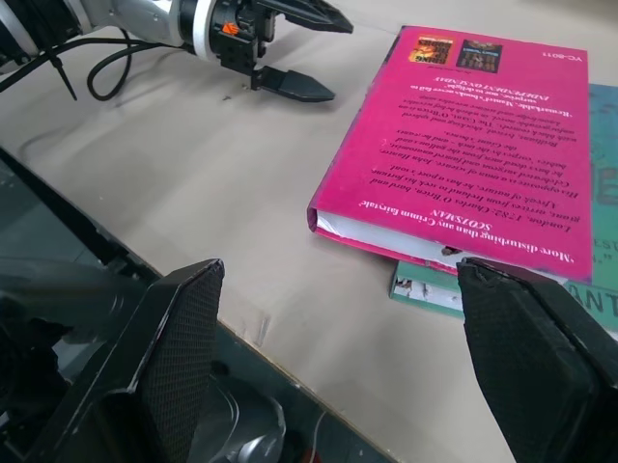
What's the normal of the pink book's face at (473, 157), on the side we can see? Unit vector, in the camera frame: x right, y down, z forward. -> [-0.07, -0.56, -0.82]
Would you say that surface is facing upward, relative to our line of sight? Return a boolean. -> true
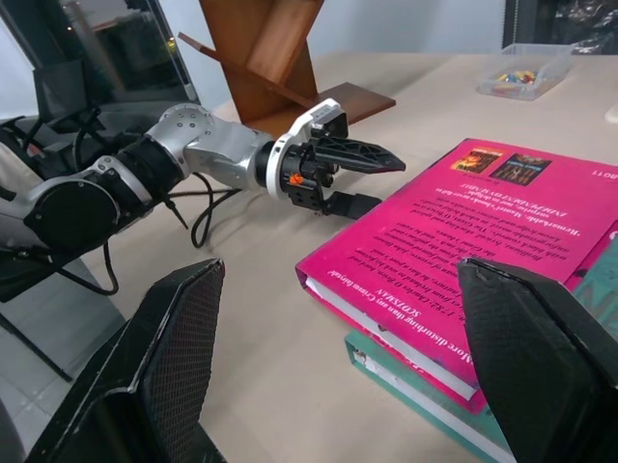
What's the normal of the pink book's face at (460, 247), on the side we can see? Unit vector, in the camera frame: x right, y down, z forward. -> [-0.25, -0.75, -0.61]
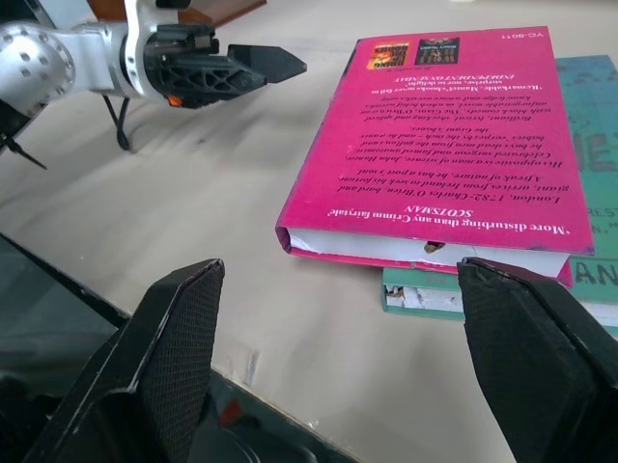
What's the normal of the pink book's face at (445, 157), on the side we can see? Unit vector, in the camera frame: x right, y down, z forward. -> [-0.21, -0.63, -0.75]
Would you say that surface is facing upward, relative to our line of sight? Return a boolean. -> true
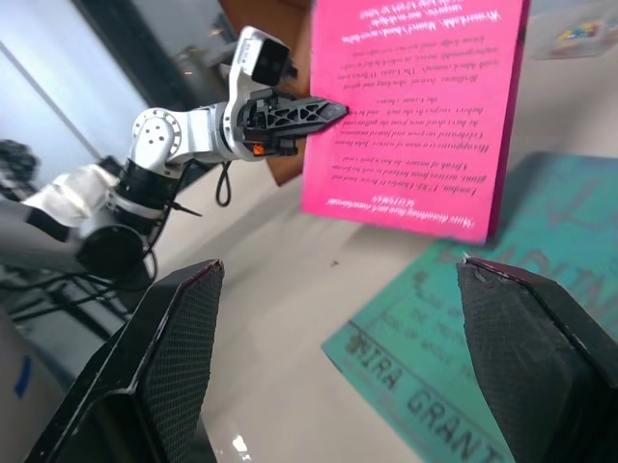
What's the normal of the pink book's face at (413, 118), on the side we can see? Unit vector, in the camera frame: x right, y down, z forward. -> [-0.65, 0.10, -0.76]
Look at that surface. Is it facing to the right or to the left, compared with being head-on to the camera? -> left
